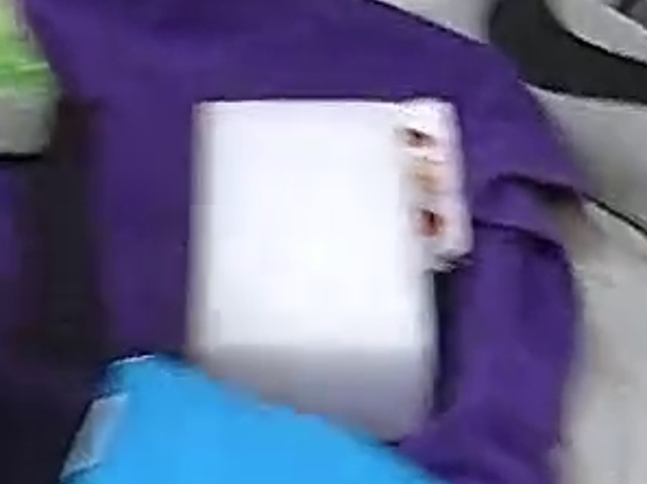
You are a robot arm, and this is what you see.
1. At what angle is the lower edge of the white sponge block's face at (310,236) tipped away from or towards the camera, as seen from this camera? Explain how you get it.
Normal (right, down, forward): x=0.01, y=-0.72, z=-0.69
Result: towards by 46 degrees
